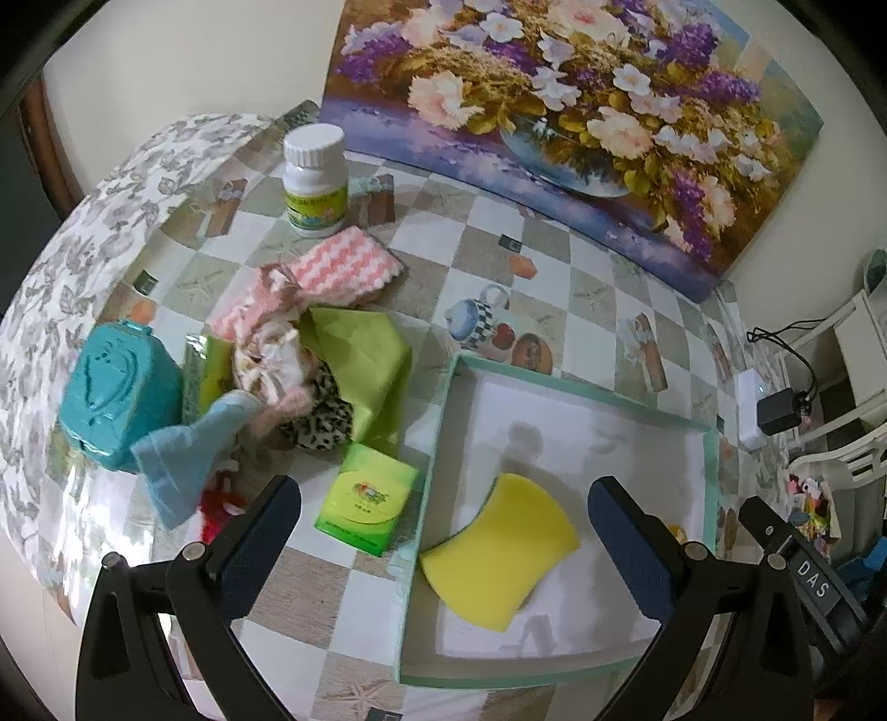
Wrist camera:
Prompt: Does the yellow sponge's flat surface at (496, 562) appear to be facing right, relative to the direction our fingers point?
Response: Yes.

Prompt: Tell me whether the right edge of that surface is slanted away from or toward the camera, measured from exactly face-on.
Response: Away from the camera.

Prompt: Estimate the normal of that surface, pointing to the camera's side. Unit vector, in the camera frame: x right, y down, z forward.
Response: x=0.19, y=-0.36, z=-0.91

